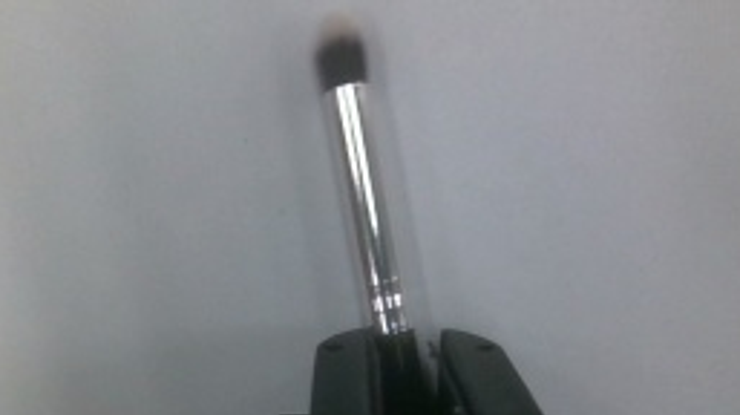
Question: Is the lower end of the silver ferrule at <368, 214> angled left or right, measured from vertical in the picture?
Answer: Right.

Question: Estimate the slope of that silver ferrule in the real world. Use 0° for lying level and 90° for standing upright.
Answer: 1°.

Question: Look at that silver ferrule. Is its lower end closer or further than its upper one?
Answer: Closer.

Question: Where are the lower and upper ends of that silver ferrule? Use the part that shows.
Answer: <393, 334> and <341, 85>

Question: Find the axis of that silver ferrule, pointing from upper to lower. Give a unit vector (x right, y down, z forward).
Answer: (0.21, 0.97, -0.15)

